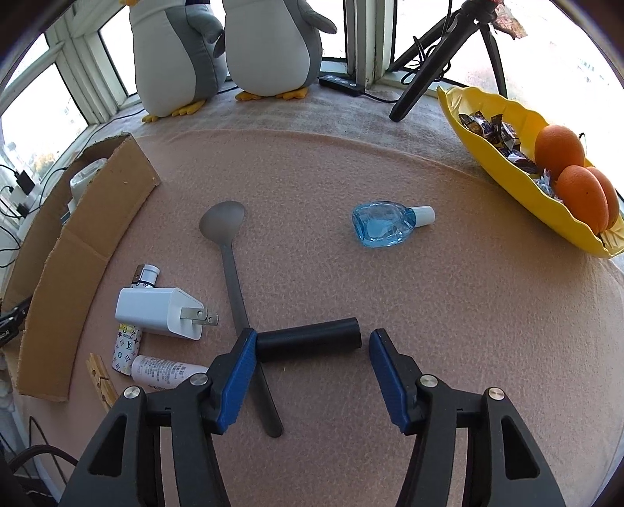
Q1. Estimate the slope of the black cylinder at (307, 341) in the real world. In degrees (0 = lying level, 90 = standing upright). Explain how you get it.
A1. Ends: right (360, 332); left (255, 349)
Axis, left to right (right, down, forward): [0.98, -0.17, 0.02]
Up: [-0.08, -0.49, -0.87]
Result: 1°

